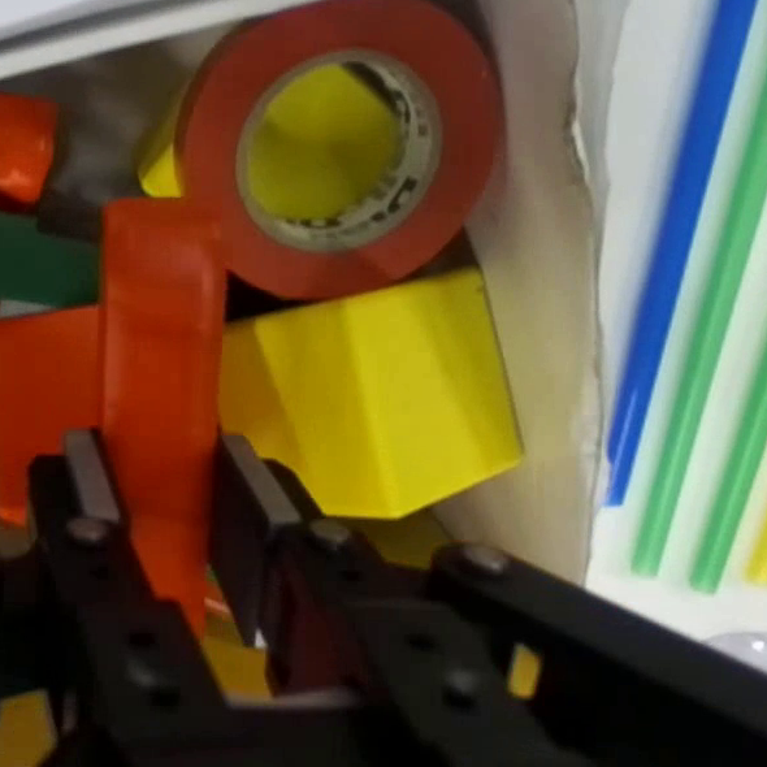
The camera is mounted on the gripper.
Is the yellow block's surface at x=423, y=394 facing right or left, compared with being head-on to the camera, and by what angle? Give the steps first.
Normal (right, down, forward): [0.75, -0.11, -0.65]
Result: 51 degrees right.
